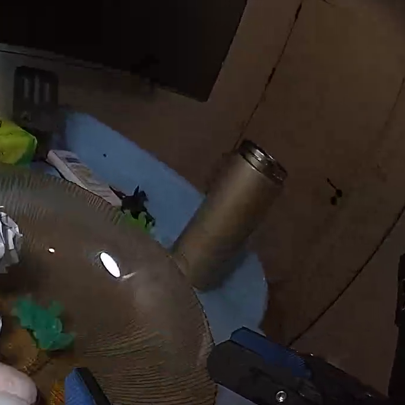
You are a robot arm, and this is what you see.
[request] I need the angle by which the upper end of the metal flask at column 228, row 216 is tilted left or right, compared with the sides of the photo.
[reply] 30° right.
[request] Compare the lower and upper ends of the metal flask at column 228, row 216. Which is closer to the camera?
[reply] Upper.
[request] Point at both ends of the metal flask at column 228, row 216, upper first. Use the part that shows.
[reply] column 263, row 148 and column 187, row 281
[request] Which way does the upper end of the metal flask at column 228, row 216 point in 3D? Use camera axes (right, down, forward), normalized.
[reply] [0.49, -0.82, -0.29]
